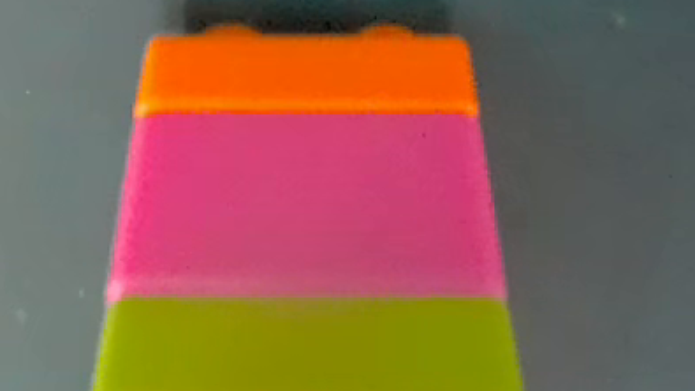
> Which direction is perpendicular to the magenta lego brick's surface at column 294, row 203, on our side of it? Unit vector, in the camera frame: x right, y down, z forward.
[0.05, -0.70, -0.72]
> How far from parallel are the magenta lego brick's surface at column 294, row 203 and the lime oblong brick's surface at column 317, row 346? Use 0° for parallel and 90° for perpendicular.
1°.
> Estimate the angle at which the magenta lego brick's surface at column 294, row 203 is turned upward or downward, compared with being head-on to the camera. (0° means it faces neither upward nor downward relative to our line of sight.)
44° upward.
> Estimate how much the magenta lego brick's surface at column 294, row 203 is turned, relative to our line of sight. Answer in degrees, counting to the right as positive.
2
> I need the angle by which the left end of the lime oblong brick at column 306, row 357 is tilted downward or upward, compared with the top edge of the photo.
0°.
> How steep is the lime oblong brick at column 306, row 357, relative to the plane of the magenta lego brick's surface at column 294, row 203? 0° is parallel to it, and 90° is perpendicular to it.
1°.
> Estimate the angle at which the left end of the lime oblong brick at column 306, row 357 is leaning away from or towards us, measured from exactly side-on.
2° towards us.
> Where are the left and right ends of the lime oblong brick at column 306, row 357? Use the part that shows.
column 93, row 357 and column 521, row 358
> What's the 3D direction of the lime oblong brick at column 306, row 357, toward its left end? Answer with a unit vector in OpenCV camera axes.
[-1.00, 0.00, -0.06]
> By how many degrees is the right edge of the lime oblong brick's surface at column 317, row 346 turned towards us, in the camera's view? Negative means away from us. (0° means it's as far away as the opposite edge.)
-3
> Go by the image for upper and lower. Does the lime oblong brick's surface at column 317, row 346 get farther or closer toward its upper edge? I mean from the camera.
Farther.
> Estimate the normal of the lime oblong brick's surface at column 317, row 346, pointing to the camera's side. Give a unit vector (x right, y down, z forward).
[0.05, -0.70, -0.71]
